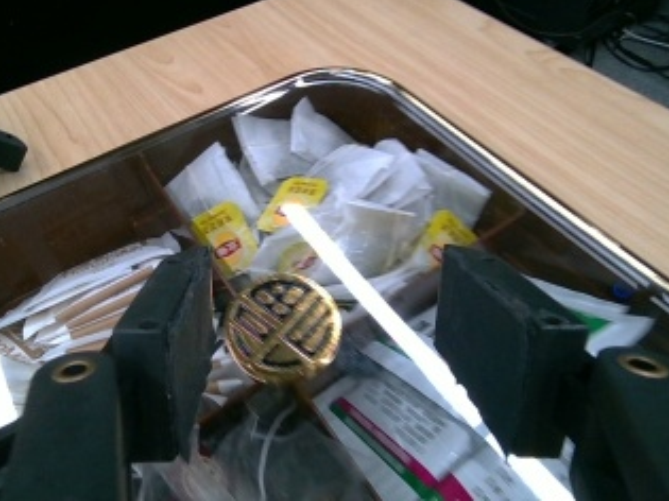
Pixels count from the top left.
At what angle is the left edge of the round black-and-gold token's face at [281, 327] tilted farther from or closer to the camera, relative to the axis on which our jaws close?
5 degrees farther from the camera.
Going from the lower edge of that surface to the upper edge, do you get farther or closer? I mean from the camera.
Farther.
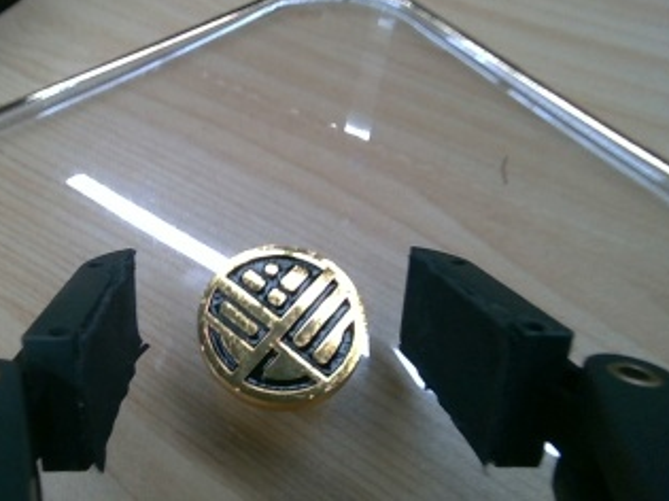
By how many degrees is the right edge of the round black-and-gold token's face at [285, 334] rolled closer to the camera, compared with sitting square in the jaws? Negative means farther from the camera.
3
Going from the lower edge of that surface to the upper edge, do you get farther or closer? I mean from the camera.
Farther.
